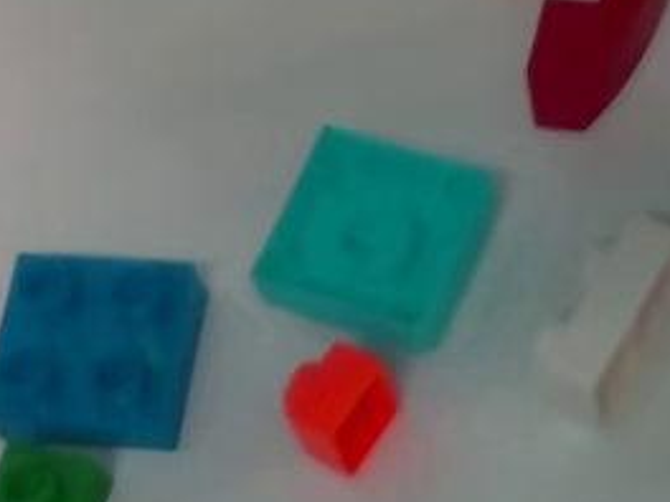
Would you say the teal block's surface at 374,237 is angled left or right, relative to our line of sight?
left

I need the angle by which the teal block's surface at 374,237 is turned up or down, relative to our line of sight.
up by 32°

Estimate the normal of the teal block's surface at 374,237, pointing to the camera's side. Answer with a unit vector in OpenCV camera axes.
x=-0.18, y=-0.52, z=-0.84

